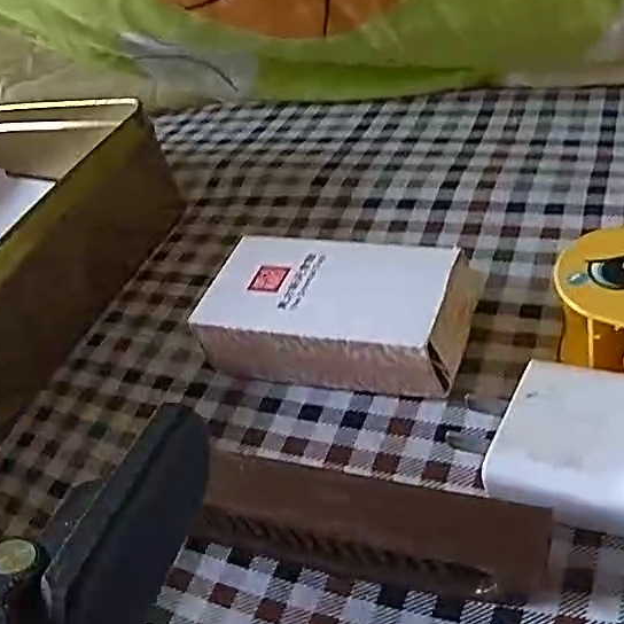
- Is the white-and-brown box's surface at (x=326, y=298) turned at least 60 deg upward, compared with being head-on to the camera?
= no
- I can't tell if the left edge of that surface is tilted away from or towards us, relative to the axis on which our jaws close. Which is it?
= away from us
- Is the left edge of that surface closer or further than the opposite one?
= further
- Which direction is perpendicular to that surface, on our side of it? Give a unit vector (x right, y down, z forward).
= x=-0.30, y=-0.69, z=-0.66
